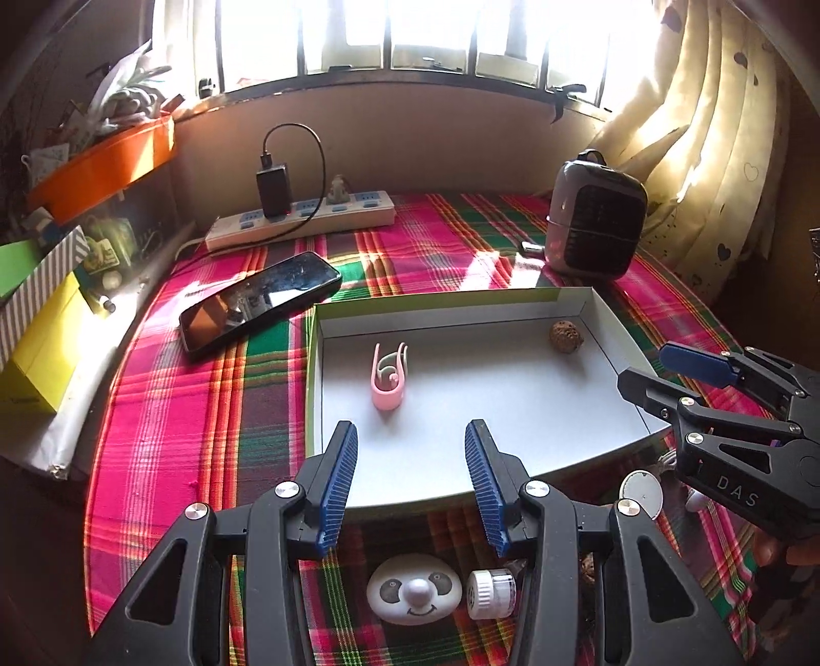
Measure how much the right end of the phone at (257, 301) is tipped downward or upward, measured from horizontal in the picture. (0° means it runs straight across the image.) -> 26 degrees upward
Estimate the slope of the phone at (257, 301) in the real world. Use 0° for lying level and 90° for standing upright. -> 0 degrees
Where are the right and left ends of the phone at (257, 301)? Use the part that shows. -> (337, 265) and (181, 342)
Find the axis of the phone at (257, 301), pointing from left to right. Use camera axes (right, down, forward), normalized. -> [0.76, -0.44, 0.48]
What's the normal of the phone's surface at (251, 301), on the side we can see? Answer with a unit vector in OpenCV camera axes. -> [0.03, -0.71, -0.70]
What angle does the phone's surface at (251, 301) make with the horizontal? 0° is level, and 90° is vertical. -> 1 degree
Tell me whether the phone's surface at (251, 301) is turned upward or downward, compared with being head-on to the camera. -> Upward
